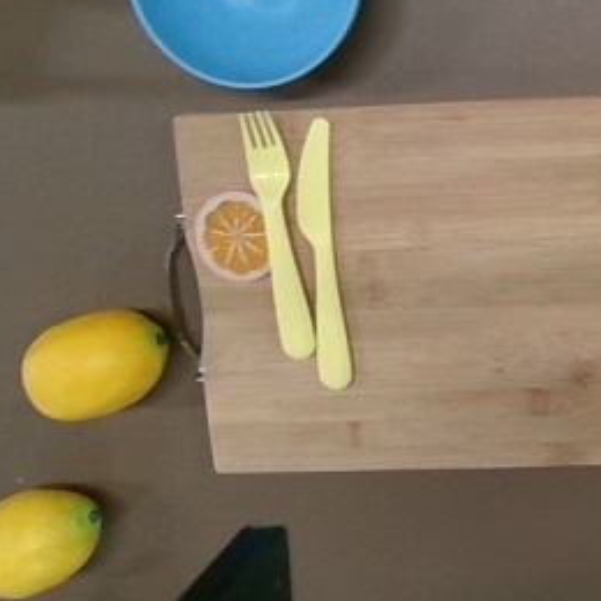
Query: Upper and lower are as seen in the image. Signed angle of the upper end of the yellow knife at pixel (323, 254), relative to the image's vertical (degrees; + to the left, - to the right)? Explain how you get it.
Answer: Ends: upper (307, 119); lower (339, 389)
Result: 7
